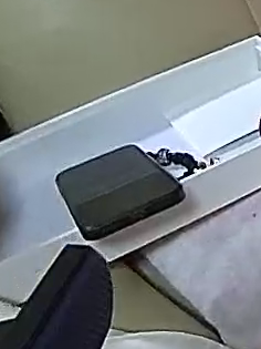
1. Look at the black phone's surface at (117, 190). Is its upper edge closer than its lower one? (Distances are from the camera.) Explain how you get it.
Normal (right, down, forward): [-0.35, -0.88, -0.31]
Result: No
